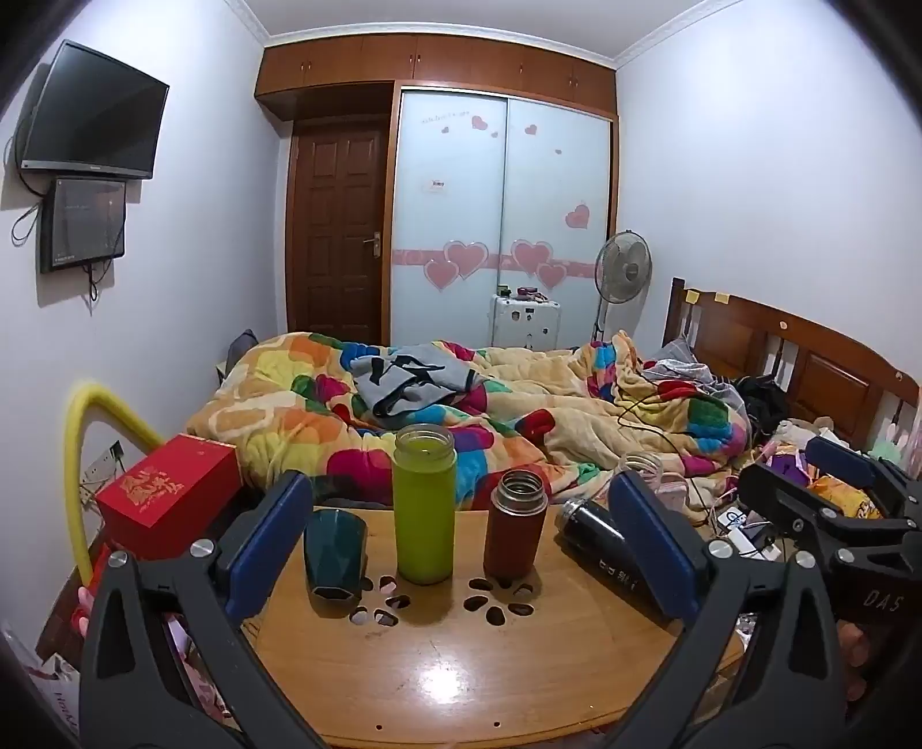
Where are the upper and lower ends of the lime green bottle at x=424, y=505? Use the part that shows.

x=426, y=424 and x=422, y=584

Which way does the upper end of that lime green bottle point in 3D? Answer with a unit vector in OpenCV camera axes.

x=0.07, y=-0.96, z=-0.25

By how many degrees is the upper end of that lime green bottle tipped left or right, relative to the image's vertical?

2° right.

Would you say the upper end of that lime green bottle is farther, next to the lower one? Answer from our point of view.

No.

